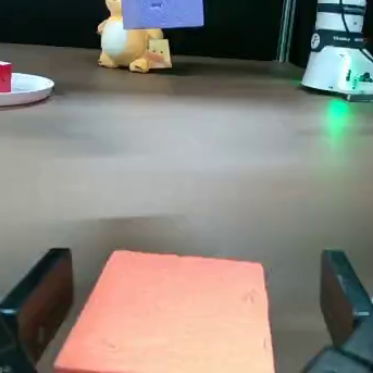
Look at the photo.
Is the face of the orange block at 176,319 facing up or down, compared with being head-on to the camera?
up
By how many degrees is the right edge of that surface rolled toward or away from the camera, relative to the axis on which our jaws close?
4° away
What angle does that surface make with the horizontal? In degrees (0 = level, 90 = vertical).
2°
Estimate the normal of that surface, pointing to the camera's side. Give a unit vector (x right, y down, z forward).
[0.04, -0.91, -0.40]
